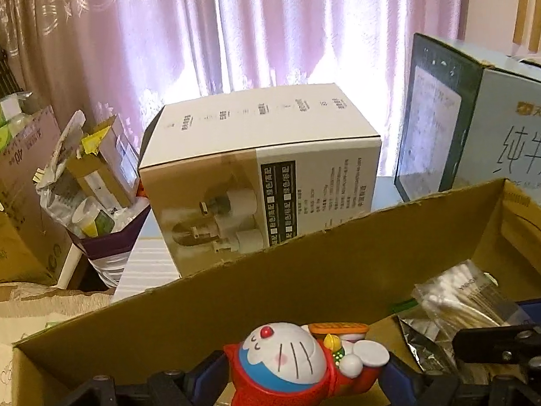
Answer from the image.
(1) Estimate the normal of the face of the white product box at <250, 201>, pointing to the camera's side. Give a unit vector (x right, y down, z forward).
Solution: (0.13, 0.60, -0.79)
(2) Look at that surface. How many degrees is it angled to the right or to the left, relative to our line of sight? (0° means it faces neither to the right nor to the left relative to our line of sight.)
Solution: right by 6 degrees
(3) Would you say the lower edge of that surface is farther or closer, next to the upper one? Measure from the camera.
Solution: farther
